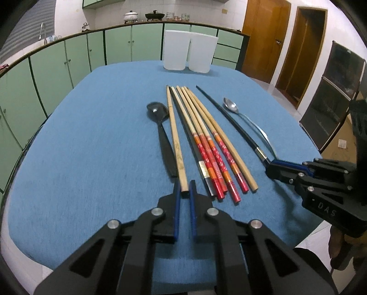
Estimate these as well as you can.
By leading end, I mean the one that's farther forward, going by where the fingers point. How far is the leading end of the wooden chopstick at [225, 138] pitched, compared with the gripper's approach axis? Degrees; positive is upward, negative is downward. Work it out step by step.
Ends: upper [188, 89]; lower [256, 190]
Axis, lower to upper (right, down, forward): [-0.30, -0.72, 0.62]
Fingers: [0.00, -0.24, 0.97]
Result: 35
